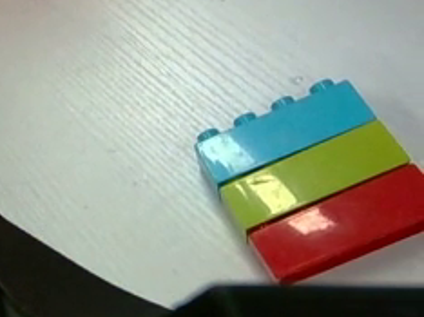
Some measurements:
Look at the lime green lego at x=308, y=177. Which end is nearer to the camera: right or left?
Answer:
left
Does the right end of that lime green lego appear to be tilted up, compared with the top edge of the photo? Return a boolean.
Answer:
true
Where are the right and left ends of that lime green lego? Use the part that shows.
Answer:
x=395, y=141 and x=228, y=210
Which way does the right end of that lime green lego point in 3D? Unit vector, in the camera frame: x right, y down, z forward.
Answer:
[0.89, -0.45, 0.09]
